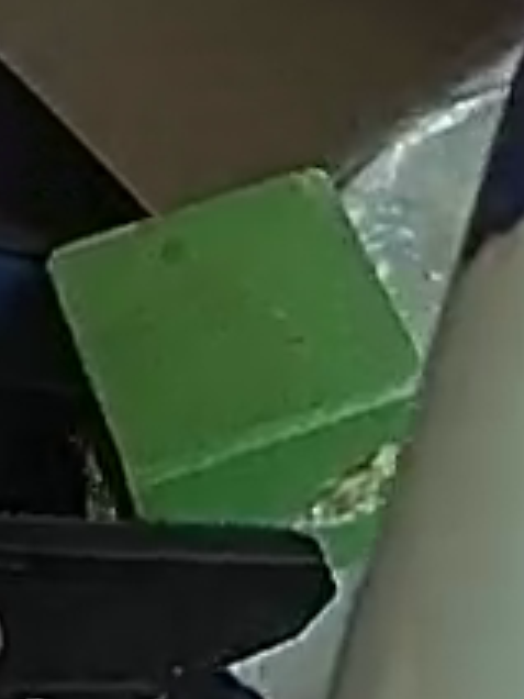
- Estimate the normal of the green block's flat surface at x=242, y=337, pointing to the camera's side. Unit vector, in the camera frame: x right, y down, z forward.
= [-0.13, -0.53, -0.84]
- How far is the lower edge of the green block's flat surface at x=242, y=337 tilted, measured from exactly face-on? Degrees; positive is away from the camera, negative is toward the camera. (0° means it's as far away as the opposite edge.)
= -32
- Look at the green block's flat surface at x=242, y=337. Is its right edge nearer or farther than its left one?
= nearer
